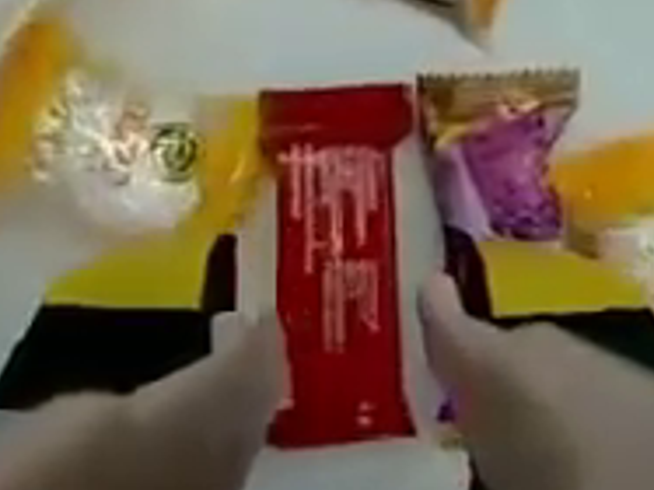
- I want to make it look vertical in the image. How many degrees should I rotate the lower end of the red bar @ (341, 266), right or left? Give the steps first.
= Ends: lower (354, 444); upper (330, 87)
Result: turn it 4 deg left
